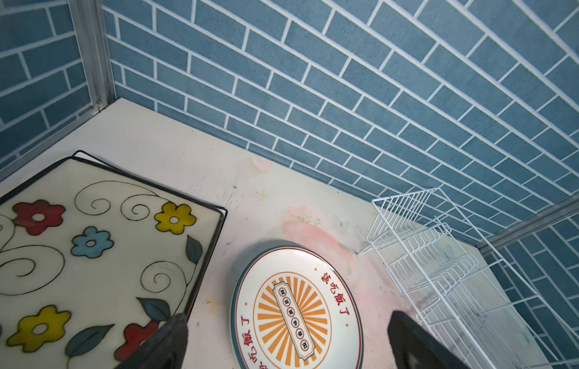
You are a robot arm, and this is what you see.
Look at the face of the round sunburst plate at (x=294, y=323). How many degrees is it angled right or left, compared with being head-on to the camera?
27 degrees right
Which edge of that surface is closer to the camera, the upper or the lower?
Lower
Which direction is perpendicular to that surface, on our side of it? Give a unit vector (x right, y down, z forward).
[0.43, -0.64, -0.64]
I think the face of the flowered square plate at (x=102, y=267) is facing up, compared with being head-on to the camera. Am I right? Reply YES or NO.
YES
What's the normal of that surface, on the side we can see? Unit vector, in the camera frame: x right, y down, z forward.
[0.44, -0.66, -0.61]
